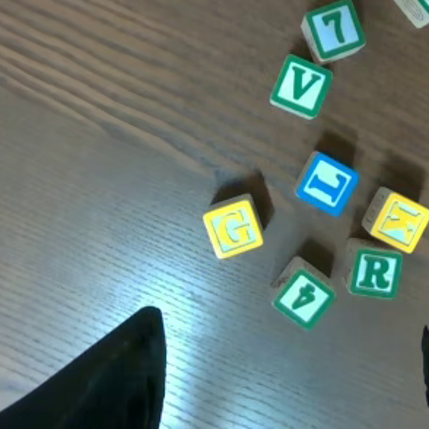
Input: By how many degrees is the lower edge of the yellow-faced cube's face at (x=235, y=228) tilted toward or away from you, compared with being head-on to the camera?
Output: away from me by 12 deg
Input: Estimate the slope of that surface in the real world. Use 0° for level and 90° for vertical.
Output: 0 deg
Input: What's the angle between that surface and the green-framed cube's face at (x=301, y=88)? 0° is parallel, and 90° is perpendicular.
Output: 0 deg
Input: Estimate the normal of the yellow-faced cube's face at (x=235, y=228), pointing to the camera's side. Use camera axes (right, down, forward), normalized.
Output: (-0.11, 0.18, -0.98)
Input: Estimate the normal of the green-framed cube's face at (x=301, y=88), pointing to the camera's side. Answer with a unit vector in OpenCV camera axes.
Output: (-0.11, 0.18, -0.98)
